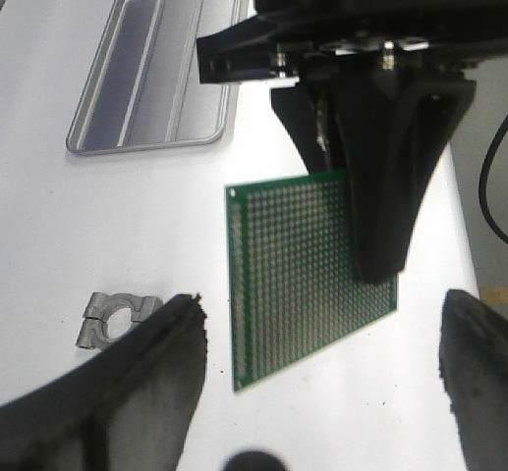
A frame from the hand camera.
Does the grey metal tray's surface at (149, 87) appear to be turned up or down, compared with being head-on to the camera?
up

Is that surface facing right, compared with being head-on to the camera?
no

